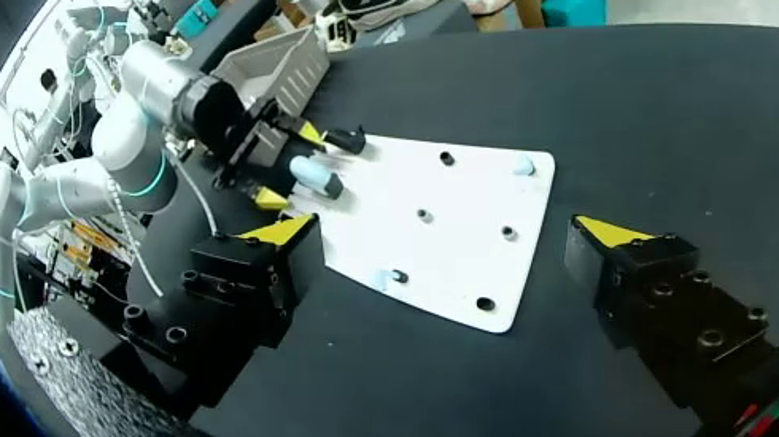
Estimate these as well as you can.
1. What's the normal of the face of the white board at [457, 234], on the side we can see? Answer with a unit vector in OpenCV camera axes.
[-0.51, -0.37, -0.78]
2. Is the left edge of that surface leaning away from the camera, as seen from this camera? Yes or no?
yes
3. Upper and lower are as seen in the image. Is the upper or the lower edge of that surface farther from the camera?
the upper edge
